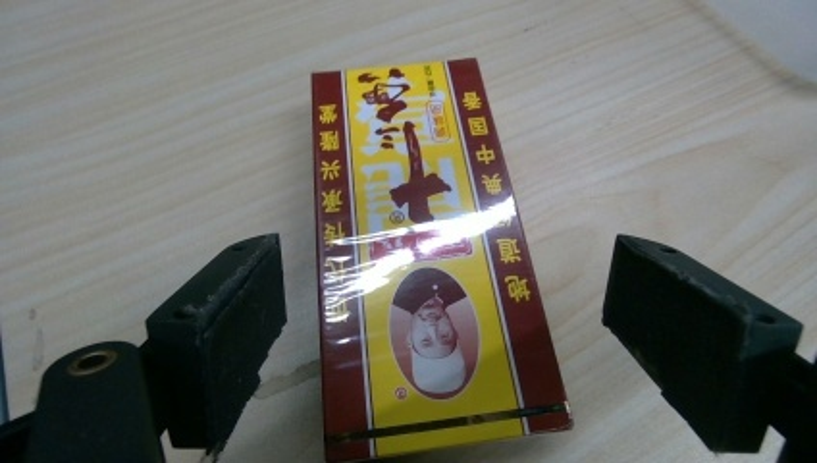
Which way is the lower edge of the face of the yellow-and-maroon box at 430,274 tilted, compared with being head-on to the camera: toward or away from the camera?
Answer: toward
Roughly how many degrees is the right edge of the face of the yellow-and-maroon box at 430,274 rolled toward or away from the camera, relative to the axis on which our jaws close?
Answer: 0°
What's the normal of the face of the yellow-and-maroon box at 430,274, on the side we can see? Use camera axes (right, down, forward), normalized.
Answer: [0.01, -0.42, -0.91]
